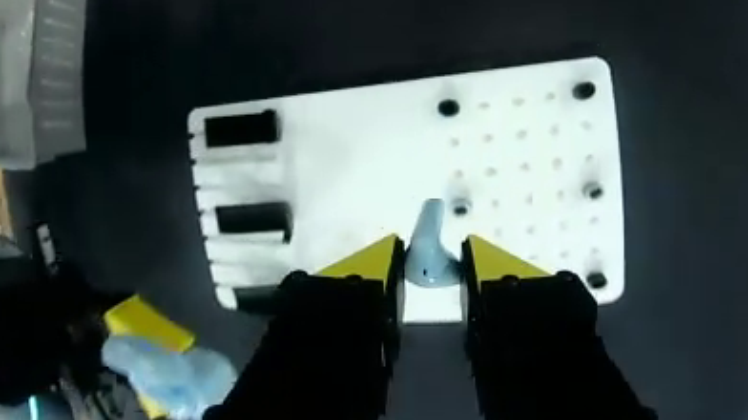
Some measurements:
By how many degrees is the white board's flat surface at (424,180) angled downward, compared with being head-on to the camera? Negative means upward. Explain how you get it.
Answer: Normal (right, down, forward): x=-0.28, y=0.22, z=-0.93
Result: 9
